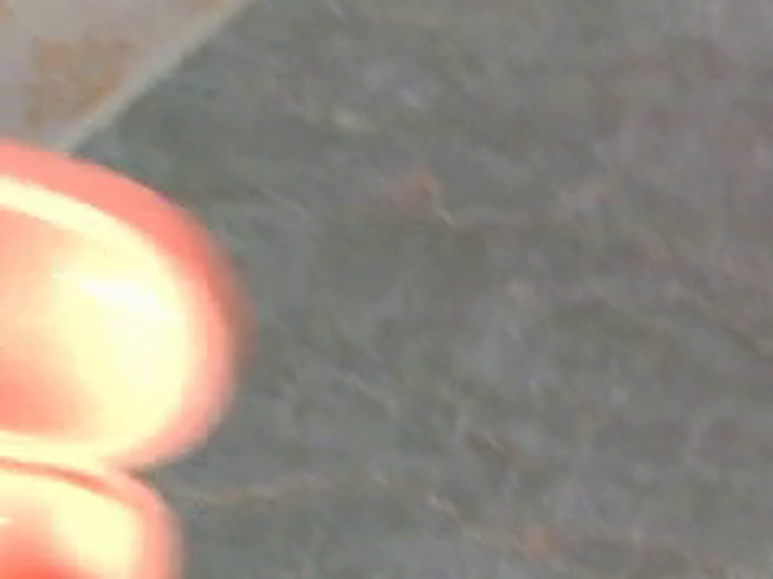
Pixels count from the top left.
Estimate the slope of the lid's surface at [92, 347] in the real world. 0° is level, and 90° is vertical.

47°

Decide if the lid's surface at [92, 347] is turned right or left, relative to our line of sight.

left

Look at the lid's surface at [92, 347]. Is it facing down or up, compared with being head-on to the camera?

down

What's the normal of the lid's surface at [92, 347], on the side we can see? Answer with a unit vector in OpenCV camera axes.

x=-0.39, y=0.23, z=-0.89

